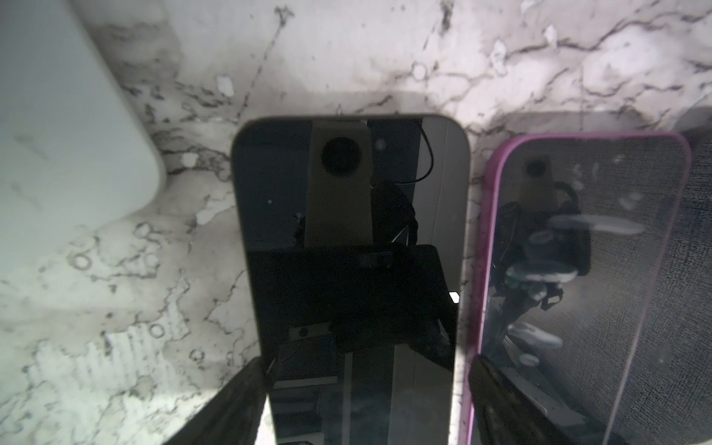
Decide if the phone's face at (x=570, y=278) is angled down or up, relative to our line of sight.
Down
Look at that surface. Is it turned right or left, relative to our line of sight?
Right
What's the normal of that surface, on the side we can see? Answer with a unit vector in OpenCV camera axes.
x=0.08, y=0.24, z=-0.97
